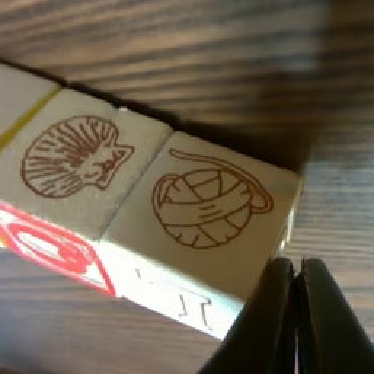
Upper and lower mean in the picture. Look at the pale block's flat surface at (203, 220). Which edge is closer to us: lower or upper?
lower
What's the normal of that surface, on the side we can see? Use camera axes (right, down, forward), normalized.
(-0.06, -0.50, -0.87)
